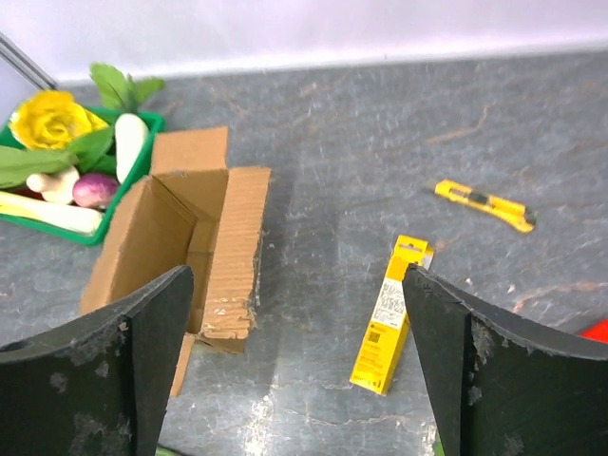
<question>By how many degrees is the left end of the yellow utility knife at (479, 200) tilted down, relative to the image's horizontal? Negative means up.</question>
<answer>-20</answer>
